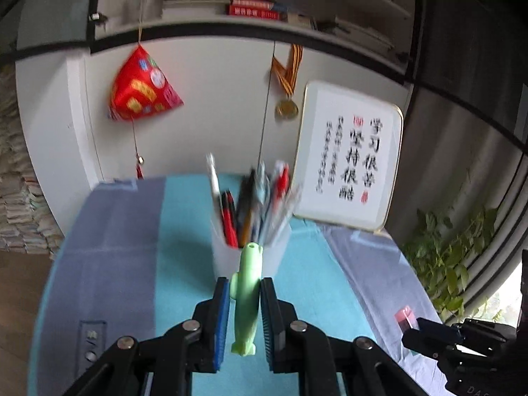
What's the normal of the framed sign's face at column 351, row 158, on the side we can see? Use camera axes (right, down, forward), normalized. (-0.01, 0.16, -0.99)
